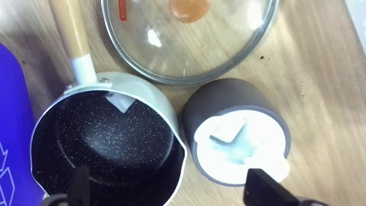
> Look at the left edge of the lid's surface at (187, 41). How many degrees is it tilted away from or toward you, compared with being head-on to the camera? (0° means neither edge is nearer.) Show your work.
Normal (right, down, forward): (0.07, 0.31, -0.95)
Result: toward me by 5°
